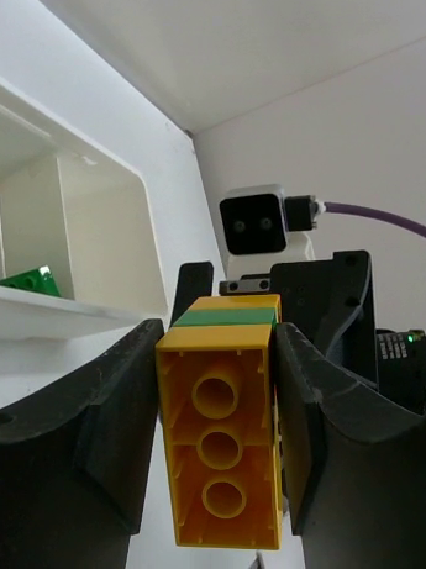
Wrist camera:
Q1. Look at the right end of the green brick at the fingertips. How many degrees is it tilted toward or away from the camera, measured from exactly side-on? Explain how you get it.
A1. Ends: right (x=276, y=315); left (x=173, y=318)
Axis, left to right (right, down, forward): [0.99, -0.03, -0.15]
Result: 8 deg toward

